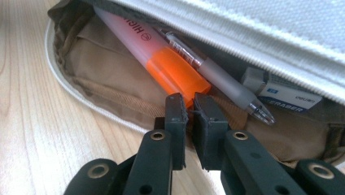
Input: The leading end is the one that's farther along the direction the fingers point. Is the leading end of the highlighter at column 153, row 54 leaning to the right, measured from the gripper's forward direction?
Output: no
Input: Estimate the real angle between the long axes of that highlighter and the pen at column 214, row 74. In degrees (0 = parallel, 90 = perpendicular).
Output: 3°
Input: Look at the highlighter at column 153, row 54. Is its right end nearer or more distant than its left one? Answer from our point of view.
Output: nearer
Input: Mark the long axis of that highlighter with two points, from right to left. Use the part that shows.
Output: column 202, row 97 and column 96, row 3
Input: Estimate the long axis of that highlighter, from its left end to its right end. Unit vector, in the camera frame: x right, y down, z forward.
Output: (0.70, 0.67, -0.26)
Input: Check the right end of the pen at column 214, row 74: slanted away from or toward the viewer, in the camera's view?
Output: toward
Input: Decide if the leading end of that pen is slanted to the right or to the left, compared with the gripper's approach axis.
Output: left
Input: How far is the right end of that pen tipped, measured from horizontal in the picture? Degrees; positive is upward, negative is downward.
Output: -39
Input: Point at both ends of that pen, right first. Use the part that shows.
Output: column 274, row 122 and column 158, row 29
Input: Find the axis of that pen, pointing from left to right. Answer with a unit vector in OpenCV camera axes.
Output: (0.69, 0.65, -0.31)
